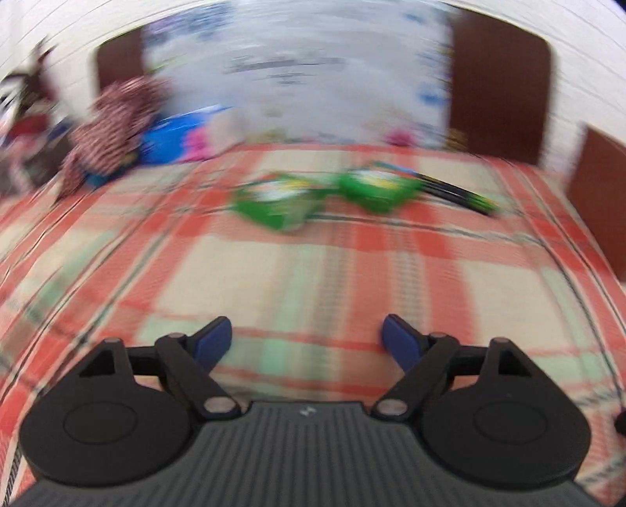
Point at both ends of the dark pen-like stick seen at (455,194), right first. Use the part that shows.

(495,211) and (414,179)

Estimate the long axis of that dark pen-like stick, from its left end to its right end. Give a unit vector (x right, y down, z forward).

[0.83, 0.38, -0.41]

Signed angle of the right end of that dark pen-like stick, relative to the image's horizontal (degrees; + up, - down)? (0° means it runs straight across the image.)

-21

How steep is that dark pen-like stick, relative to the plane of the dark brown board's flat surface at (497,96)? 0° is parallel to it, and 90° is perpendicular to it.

26°

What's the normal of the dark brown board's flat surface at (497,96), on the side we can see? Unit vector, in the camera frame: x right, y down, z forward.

[-0.14, 0.57, -0.81]

